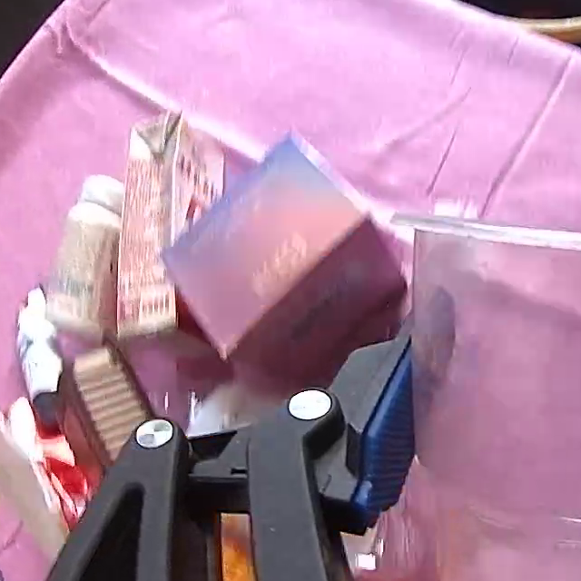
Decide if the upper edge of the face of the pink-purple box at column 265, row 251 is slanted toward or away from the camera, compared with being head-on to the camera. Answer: away from the camera
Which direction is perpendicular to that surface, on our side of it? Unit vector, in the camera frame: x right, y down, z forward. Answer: x=-0.35, y=-0.30, z=-0.89
